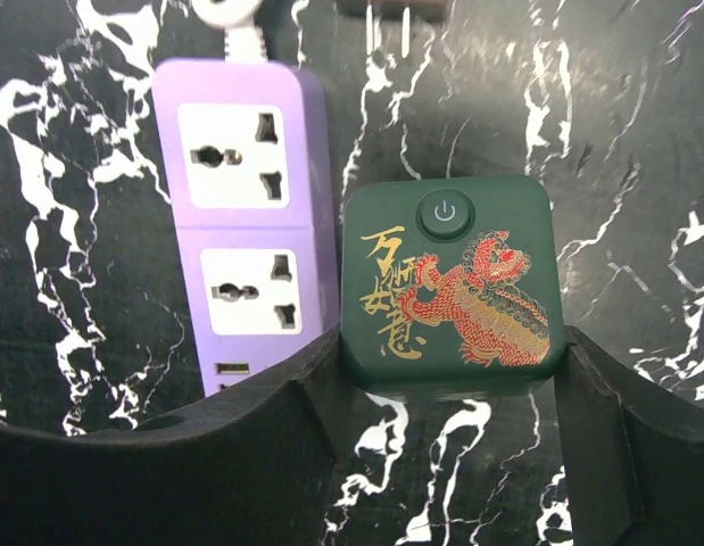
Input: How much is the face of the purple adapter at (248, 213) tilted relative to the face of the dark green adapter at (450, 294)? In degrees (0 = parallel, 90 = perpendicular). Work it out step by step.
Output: Normal (right, down, forward): [-0.16, 0.31, -0.94]
Other normal: [-0.26, -0.32, -0.91]
Result: 37 degrees
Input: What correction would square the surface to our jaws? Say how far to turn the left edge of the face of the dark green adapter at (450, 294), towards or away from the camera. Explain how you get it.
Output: Normal (right, down, forward): [-0.26, -0.32, -0.91]
Line between the fingertips: [0.97, -0.01, -0.24]
Result: turn it 1 degree towards the camera
